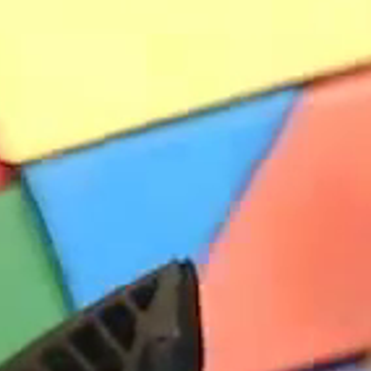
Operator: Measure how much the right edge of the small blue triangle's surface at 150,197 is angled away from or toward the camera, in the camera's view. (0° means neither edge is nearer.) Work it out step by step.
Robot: Normal (right, down, forward): (-0.06, 0.34, -0.94)
Result: toward the camera by 6 degrees
